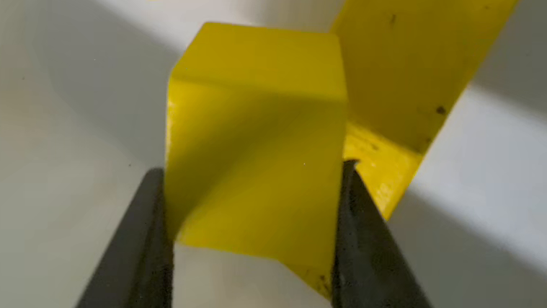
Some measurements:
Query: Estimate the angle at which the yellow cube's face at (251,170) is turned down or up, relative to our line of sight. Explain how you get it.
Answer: Normal (right, down, forward): (-0.06, 0.58, -0.81)
Result: down by 37°
